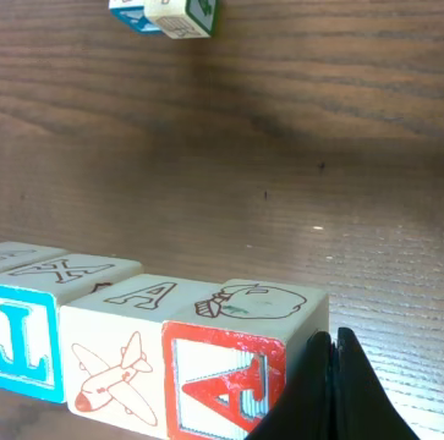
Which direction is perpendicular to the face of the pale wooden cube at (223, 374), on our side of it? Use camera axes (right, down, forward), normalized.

[-0.48, 0.14, -0.87]

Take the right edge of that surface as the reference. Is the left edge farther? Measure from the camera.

Yes

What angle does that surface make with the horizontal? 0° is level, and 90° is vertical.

13 degrees

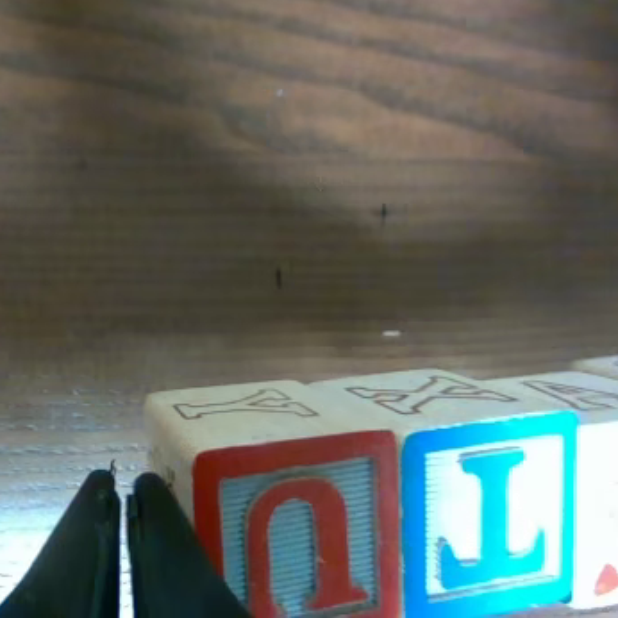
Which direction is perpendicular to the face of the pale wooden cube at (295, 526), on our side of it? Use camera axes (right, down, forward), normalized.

[0.45, 0.09, -0.89]

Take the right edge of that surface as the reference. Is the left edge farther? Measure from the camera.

No

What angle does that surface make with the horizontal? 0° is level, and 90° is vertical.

7 degrees

